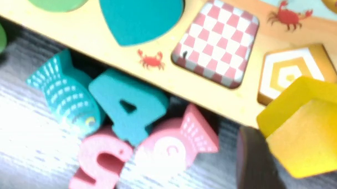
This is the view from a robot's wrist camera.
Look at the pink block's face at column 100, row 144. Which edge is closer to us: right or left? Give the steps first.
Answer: Normal (right, down, forward): [-0.15, 0.40, -0.91]
Result: Right.
